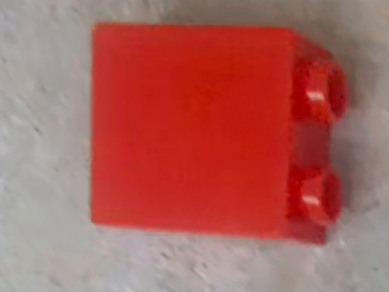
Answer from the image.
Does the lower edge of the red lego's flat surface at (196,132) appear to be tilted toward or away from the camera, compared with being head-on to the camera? Toward the camera
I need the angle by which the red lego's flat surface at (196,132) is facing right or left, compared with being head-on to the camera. 32° left
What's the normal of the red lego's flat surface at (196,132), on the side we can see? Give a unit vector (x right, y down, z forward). x=-0.52, y=-0.13, z=-0.84
